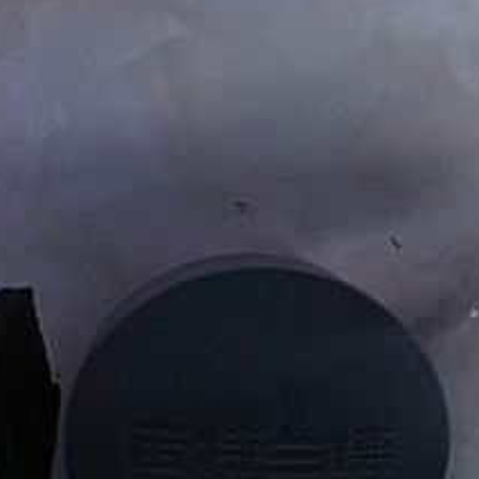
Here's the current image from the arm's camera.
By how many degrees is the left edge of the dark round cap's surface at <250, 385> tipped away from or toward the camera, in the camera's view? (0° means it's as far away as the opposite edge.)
5° toward
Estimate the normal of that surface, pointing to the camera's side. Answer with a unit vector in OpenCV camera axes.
x=0.07, y=-0.05, z=-1.00
